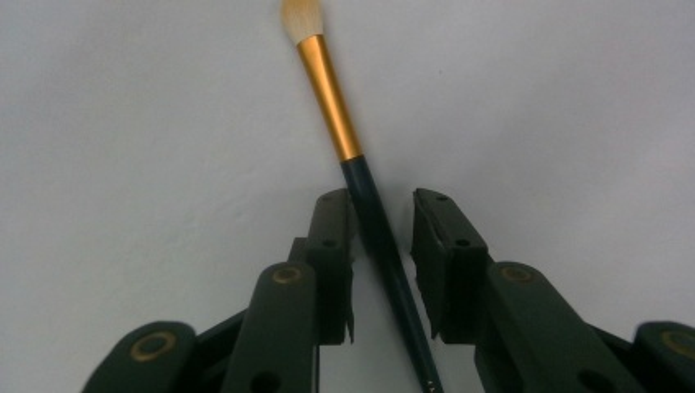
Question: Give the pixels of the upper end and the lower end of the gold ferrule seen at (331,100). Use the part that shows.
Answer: (308,38) and (352,158)

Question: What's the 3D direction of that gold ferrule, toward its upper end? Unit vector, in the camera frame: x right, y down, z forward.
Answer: (-0.35, -0.93, -0.10)

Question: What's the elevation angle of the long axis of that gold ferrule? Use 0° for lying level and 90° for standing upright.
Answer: 0°

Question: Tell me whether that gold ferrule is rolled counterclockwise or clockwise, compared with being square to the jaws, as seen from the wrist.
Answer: Counterclockwise

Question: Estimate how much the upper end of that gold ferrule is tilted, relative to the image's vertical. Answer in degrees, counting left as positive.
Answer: 20

